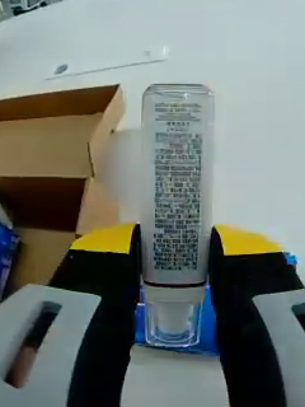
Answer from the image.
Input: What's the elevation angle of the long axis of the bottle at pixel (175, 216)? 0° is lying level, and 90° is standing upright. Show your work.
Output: Ends: lower (171, 346); upper (177, 84)
Axis, upper to lower (right, down, forward): (-0.01, 0.97, 0.23)
Up: (-0.21, -0.44, -0.87)
Result: 39 deg
